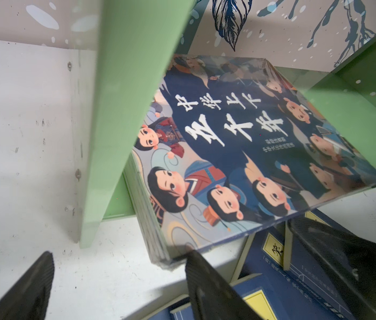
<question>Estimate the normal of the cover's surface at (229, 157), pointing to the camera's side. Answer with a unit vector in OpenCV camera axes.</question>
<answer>x=0.44, y=-0.54, z=-0.71</answer>
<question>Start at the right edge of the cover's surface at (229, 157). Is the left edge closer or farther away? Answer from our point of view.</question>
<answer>Closer.</answer>
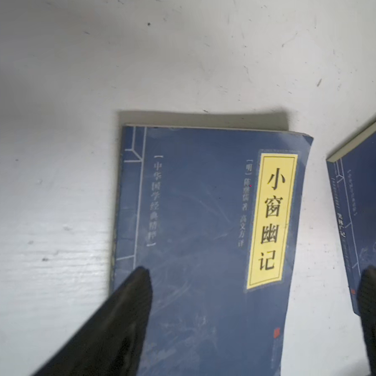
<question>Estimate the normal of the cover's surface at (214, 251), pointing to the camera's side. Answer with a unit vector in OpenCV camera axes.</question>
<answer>x=0.34, y=0.29, z=-0.89</answer>
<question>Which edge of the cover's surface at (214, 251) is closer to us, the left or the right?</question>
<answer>Left.</answer>
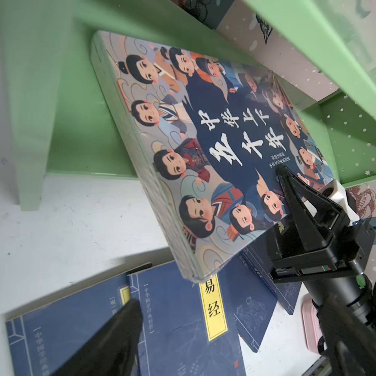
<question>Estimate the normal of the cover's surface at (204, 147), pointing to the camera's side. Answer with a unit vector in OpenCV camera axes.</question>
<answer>x=0.43, y=-0.38, z=-0.82</answer>
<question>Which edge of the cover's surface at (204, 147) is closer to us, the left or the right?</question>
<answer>Left.</answer>
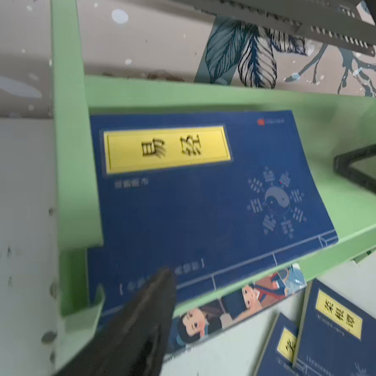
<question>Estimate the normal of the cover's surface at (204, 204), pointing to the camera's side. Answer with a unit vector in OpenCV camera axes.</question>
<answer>x=0.24, y=-0.41, z=-0.88</answer>
